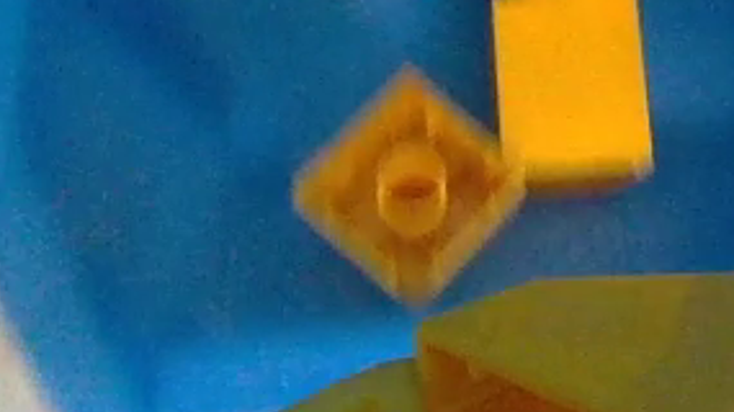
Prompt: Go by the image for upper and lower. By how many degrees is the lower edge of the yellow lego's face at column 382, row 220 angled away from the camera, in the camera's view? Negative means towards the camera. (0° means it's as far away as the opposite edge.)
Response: -4

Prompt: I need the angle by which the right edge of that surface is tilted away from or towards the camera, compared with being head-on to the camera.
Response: 0°.

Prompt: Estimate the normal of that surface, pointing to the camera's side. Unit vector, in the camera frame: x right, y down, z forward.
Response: (-0.02, -0.08, -1.00)

